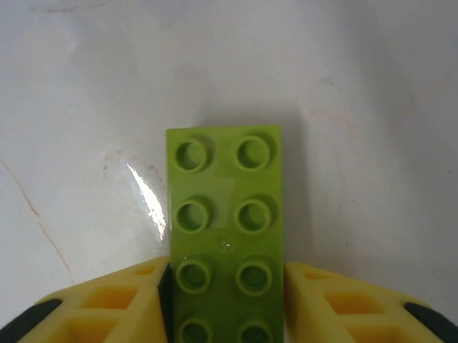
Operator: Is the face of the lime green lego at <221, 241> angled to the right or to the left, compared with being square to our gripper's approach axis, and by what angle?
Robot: 6° left
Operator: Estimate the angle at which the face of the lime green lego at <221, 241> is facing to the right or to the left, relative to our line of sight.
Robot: 7° left
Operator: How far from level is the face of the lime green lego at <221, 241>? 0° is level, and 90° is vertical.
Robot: 3°
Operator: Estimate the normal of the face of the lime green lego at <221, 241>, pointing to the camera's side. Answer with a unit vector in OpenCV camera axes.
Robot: [-0.09, 0.04, -0.99]
